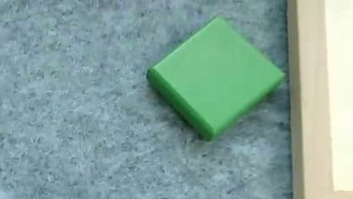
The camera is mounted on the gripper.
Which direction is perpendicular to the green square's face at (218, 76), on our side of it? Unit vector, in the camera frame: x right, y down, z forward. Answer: [0.14, -0.44, -0.89]
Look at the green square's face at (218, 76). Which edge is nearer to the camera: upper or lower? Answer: lower
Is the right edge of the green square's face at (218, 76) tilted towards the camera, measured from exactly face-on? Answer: nope
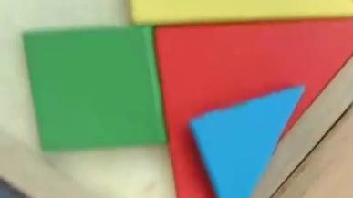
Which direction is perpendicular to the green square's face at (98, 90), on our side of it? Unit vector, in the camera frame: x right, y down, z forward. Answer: [-0.16, 0.02, -0.99]
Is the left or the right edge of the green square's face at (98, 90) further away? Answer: left
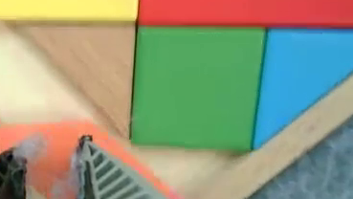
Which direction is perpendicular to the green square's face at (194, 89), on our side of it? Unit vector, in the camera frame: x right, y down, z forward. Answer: [0.16, 0.26, -0.95]
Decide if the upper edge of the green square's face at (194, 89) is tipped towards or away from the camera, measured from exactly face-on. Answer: towards
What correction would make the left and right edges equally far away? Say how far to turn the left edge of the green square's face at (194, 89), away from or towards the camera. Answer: turn it away from the camera by 12°
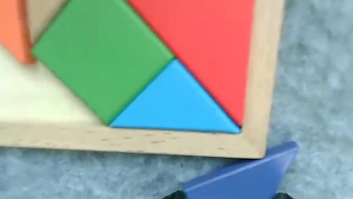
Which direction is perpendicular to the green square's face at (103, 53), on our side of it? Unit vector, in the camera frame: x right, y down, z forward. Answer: [-0.13, 0.19, -0.97]
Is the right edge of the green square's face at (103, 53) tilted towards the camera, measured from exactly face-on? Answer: yep
